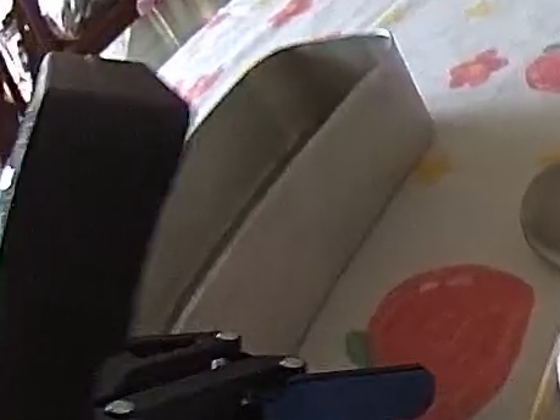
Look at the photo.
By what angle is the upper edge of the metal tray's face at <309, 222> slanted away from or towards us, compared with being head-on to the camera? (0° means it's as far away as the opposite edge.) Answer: Towards us by 5 degrees.
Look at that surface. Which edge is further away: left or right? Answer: The right edge.
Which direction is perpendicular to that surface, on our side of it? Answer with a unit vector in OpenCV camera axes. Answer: [0.61, 0.06, -0.79]
